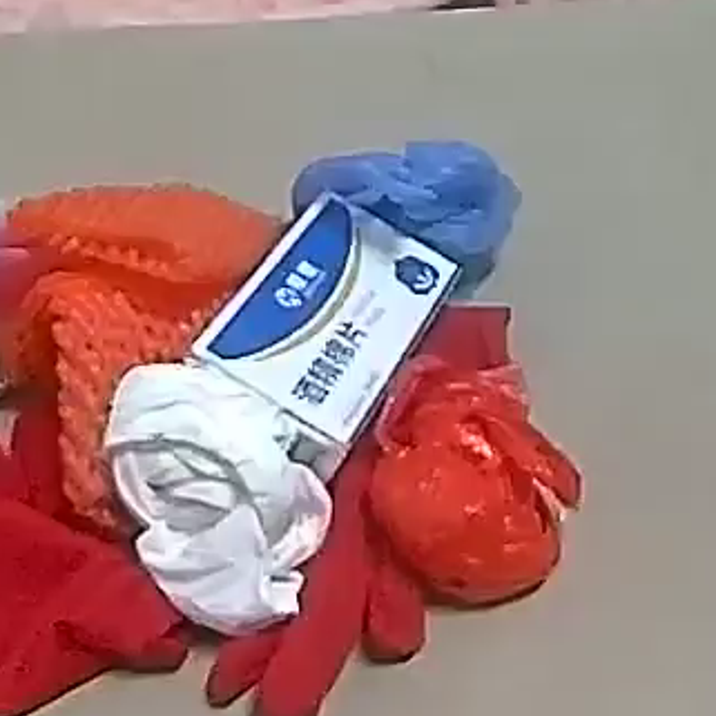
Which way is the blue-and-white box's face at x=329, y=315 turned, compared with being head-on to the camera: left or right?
right
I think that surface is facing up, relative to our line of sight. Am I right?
yes
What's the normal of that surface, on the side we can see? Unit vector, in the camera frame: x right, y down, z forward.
(0.36, -0.63, -0.70)
